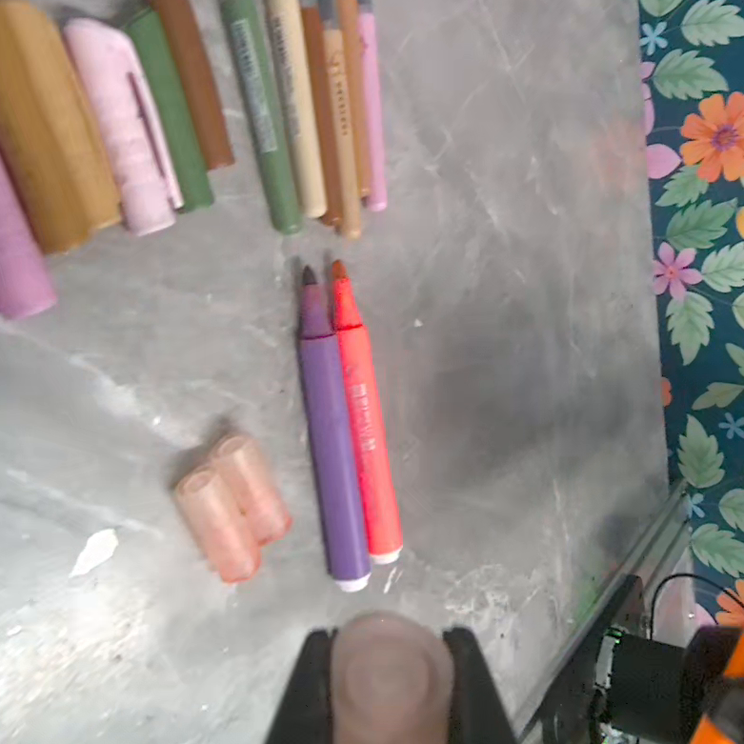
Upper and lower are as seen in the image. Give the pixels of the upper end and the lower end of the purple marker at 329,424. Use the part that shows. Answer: 307,268 and 352,591
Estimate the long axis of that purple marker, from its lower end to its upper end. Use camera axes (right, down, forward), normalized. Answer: [-0.14, -0.97, -0.18]
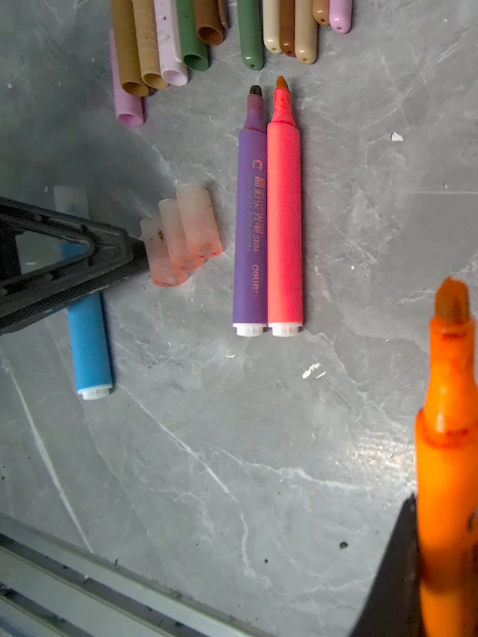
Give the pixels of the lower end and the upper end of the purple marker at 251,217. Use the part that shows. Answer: 250,336 and 254,84
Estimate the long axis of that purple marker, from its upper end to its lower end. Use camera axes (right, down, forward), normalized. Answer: [-0.01, 1.00, -0.04]
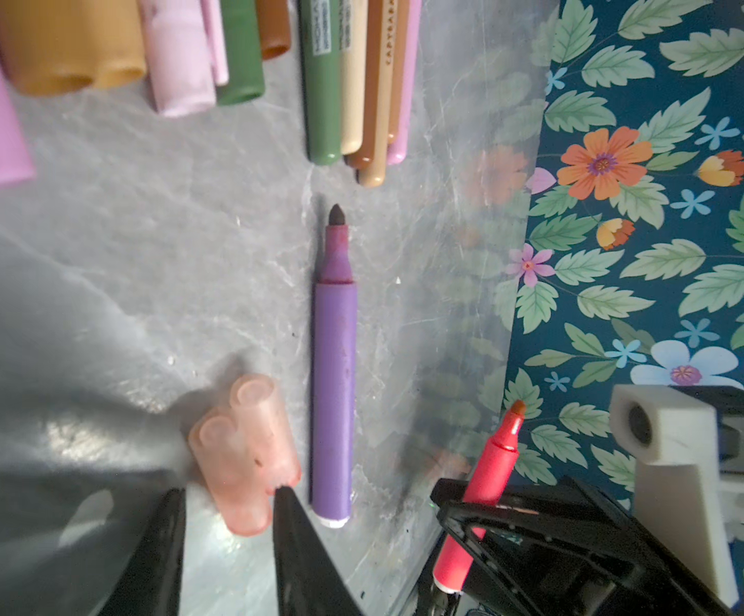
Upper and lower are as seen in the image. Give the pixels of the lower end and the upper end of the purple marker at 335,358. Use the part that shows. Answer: 331,527 and 338,204
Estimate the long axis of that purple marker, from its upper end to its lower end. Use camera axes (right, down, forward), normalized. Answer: [-0.04, 0.98, 0.18]
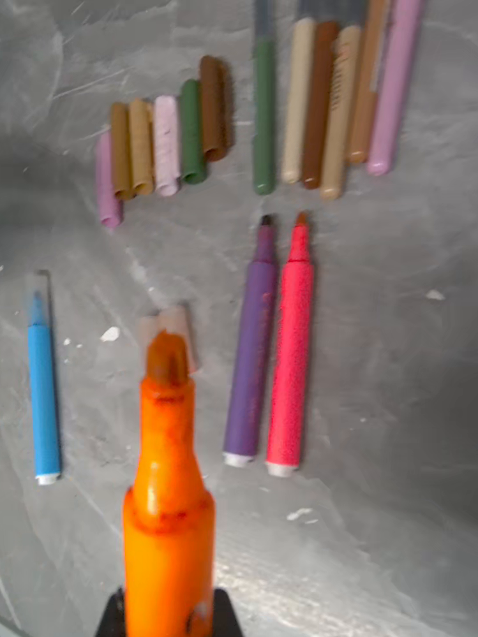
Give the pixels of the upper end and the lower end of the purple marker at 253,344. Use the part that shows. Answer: 269,215 and 238,467
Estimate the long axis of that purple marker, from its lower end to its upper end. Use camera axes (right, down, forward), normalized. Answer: [0.12, -0.97, 0.20]
